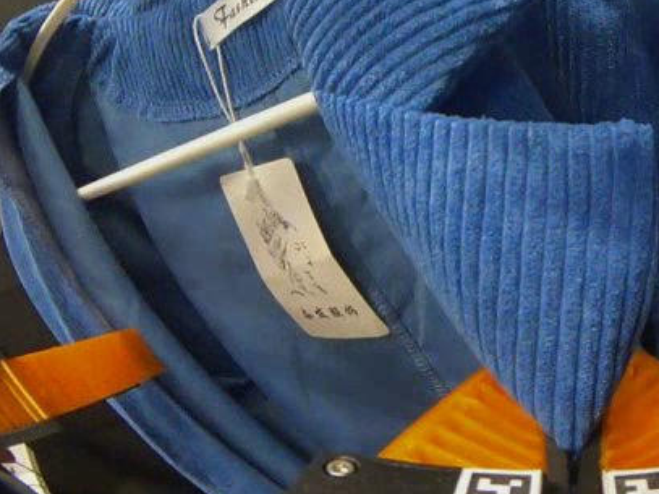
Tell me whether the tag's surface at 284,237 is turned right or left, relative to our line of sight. left
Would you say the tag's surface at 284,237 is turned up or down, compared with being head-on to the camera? down
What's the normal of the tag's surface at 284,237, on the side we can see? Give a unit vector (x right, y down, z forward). (-0.51, 0.28, -0.82)
